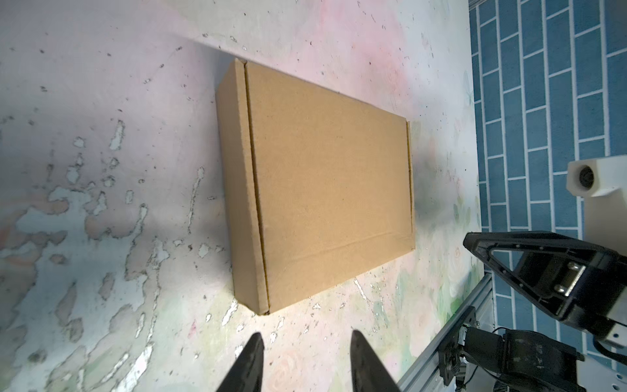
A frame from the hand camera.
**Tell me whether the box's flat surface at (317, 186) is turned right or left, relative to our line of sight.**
right

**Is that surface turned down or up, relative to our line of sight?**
up

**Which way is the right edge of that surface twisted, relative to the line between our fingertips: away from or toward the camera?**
away

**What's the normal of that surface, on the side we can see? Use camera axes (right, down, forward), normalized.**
x=0.66, y=-0.09, z=-0.74

